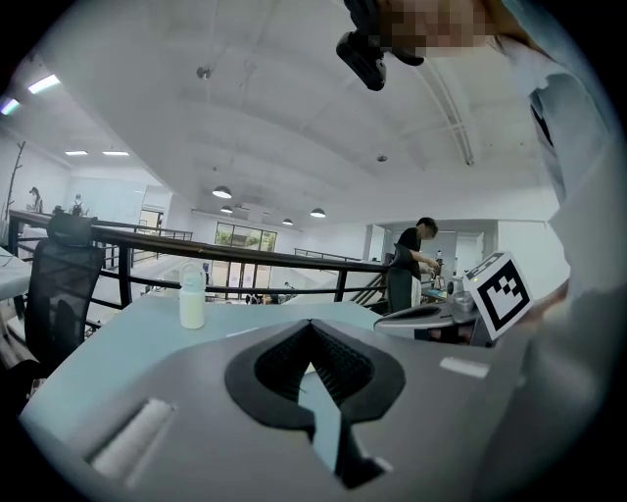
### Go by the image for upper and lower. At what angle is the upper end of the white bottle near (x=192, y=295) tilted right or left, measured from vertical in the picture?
2° left

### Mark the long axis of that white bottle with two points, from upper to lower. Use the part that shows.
(x=192, y=263) and (x=194, y=329)

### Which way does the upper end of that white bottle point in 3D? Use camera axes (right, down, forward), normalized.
x=0.06, y=-1.00, z=0.03

